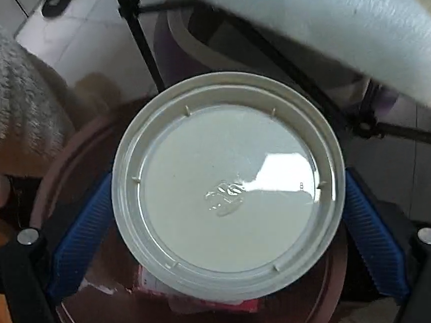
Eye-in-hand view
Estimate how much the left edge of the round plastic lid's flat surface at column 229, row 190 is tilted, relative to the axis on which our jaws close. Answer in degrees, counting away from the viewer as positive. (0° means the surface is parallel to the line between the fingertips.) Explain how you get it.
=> Normal (right, down, forward): (-0.14, -0.28, -0.95)
Line between the fingertips: (1.00, 0.01, -0.04)
Result: 6
